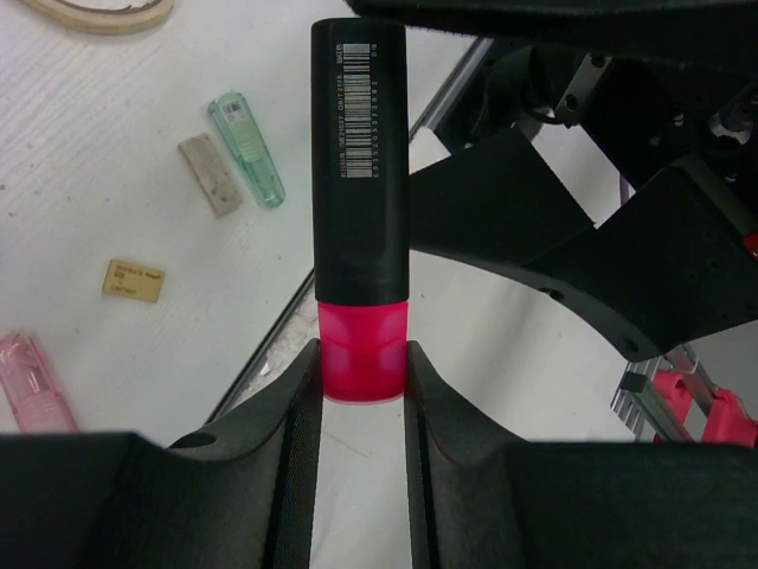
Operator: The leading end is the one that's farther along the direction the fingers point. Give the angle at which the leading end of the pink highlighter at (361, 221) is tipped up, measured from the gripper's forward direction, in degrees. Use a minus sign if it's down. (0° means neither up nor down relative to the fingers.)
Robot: 55
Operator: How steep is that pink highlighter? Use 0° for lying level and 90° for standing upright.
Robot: 7°
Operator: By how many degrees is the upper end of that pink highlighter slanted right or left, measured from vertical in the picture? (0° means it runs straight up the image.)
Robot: 2° left
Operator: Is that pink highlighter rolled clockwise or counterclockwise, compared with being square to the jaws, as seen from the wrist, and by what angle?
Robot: 2° counterclockwise
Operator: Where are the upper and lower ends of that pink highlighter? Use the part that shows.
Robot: (355, 19) and (366, 402)
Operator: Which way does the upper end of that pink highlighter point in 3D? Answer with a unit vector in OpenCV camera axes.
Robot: x=-0.02, y=-0.97, z=-0.22
